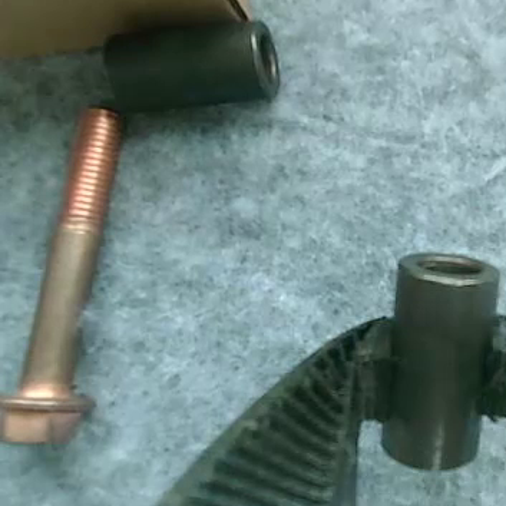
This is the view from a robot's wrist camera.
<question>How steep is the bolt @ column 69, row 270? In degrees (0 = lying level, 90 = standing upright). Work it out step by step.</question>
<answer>Ends: lower column 33, row 443; upper column 105, row 109
Axis, upper to lower (right, down, forward): x=-0.13, y=0.97, z=-0.19
Up: x=-0.32, y=-0.12, z=-0.94
Result: 6 deg.</answer>
